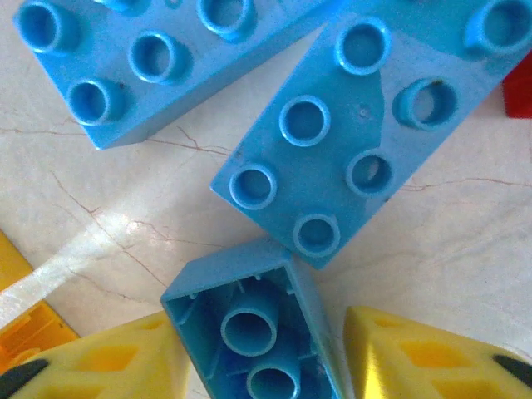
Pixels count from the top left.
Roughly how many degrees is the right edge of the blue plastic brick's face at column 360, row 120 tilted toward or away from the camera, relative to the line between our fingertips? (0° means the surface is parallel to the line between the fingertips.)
toward the camera by 7 degrees
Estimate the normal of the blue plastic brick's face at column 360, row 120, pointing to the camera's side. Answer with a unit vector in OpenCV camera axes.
x=-0.12, y=0.21, z=-0.97
